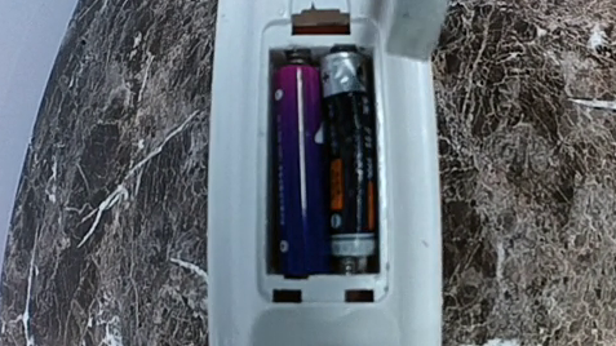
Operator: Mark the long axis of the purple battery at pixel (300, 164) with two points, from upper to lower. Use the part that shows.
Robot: (297, 52) and (304, 276)
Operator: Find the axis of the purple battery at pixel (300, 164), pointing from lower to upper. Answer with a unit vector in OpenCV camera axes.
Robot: (-0.03, -0.99, 0.14)
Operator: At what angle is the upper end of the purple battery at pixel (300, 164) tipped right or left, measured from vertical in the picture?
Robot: 2 deg left
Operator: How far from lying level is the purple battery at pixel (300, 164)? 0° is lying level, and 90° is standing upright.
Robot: 6 deg
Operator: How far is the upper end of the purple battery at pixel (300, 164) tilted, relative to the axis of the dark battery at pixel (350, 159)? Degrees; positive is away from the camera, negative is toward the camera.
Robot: 0
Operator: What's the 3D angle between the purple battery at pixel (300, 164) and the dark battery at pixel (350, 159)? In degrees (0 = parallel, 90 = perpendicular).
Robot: 1 deg
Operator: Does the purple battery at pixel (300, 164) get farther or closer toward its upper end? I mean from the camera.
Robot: farther
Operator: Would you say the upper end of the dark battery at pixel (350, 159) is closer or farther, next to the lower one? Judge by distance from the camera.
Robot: farther
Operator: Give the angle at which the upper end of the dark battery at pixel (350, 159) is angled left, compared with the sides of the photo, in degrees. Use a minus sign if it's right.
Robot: 3
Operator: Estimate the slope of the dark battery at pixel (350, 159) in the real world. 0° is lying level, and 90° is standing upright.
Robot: 7 deg
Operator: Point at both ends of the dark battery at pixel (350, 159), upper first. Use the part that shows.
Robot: (342, 45) and (356, 273)
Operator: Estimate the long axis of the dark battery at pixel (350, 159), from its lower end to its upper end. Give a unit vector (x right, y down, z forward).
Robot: (-0.04, -0.99, 0.13)
